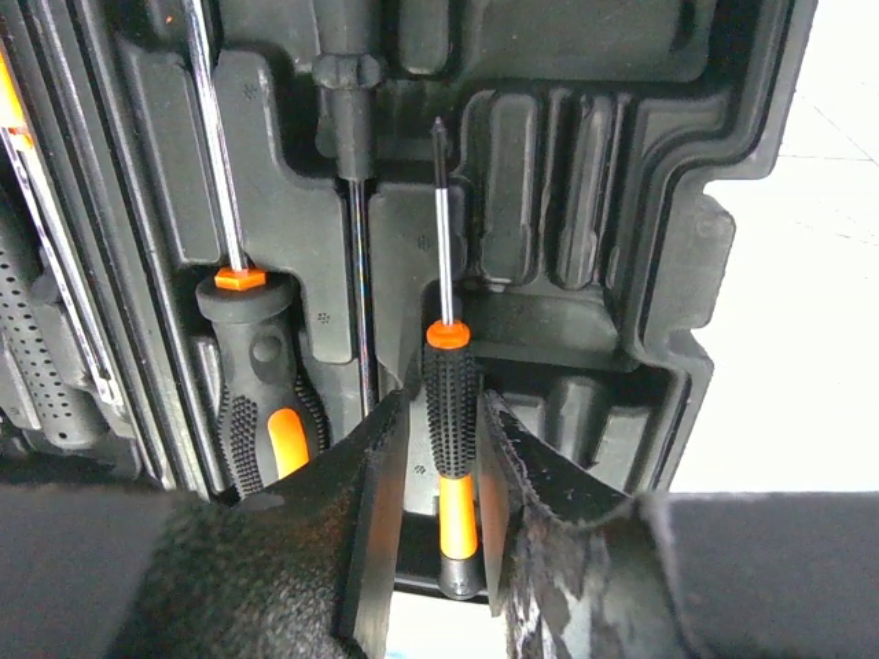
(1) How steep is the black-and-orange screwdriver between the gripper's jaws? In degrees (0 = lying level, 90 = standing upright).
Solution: 7 degrees
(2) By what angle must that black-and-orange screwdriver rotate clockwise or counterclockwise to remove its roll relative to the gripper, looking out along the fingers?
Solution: turn it 3 degrees clockwise
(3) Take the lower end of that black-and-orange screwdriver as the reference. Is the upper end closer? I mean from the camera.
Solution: yes
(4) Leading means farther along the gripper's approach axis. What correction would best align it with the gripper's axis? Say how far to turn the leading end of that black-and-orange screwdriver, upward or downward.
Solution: turn it 61 degrees downward
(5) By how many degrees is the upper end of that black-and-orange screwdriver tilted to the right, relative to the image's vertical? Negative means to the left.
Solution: -3
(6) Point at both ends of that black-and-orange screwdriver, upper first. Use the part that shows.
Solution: column 438, row 118 and column 461, row 599
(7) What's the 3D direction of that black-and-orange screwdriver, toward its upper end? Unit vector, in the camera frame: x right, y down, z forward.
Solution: [-0.05, -0.94, -0.34]
